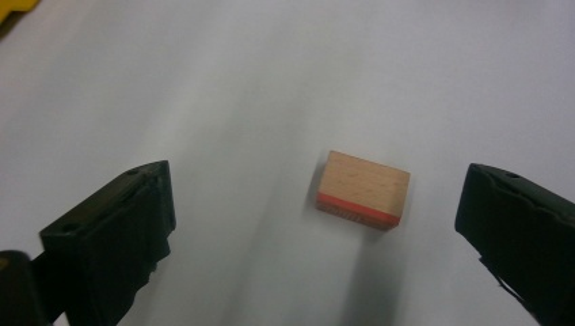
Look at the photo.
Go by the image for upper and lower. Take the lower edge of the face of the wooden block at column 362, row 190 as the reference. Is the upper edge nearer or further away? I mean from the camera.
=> further away
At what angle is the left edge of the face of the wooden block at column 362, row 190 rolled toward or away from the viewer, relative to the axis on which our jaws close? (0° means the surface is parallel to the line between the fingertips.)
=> away by 4°
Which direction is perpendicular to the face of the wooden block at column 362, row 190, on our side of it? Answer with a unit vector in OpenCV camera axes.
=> [-0.06, -0.34, -0.94]
